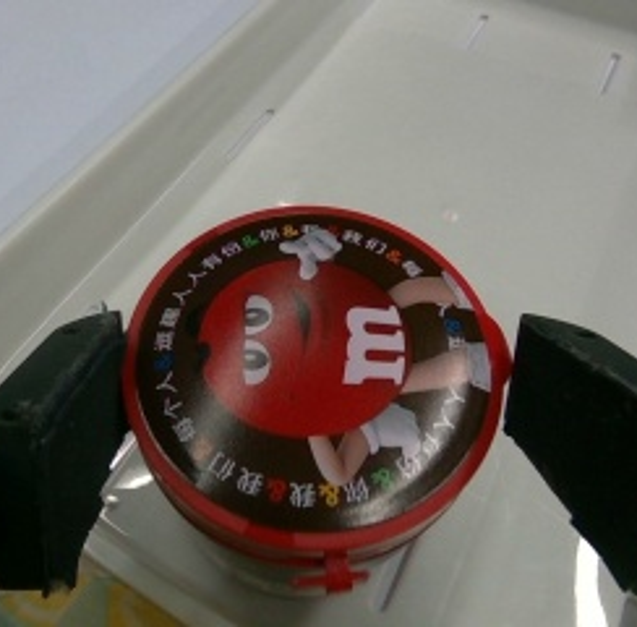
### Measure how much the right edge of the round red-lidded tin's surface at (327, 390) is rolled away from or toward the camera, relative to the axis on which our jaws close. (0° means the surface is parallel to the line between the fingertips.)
1° toward

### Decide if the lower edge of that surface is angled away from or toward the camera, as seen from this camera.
toward

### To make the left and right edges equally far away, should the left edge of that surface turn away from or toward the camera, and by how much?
turn it 5° away from the camera

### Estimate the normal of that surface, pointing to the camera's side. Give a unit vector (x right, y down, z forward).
[0.06, -0.49, -0.87]

